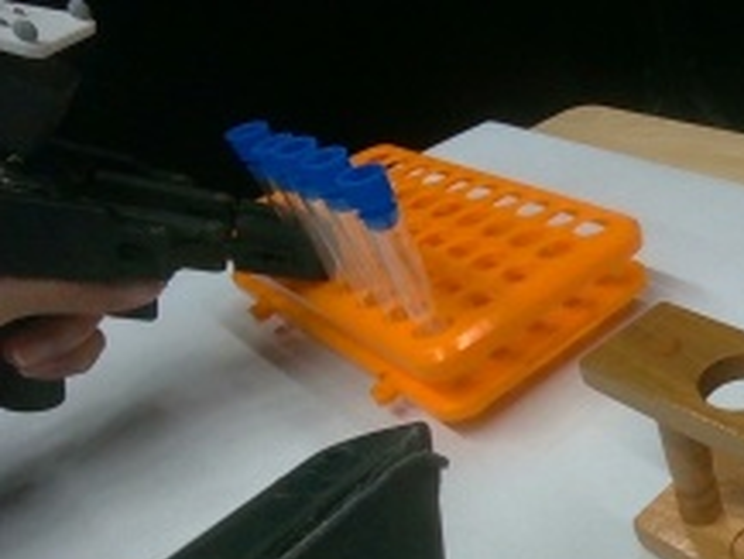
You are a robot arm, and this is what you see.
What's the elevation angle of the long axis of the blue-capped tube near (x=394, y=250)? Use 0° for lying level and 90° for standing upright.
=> 81 degrees
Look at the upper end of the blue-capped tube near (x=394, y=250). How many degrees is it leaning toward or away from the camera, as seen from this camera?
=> 32 degrees toward
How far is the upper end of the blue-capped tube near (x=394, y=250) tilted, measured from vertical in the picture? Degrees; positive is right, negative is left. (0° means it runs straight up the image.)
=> -23
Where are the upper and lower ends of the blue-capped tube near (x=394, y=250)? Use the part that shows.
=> (x=358, y=166) and (x=428, y=329)
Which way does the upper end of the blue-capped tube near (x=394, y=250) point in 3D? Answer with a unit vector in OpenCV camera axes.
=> [-0.32, -0.77, -0.55]
